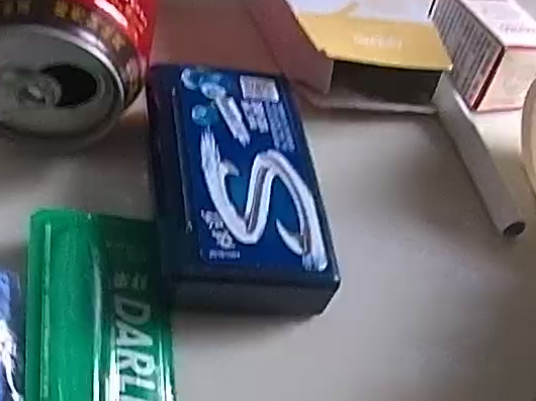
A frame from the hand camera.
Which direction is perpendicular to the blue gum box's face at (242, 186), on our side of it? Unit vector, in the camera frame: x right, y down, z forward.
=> (0.23, -0.62, -0.75)
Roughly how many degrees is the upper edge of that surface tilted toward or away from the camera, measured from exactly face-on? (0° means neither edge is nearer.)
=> 40° away
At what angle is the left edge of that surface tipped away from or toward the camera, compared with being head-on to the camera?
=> 15° toward
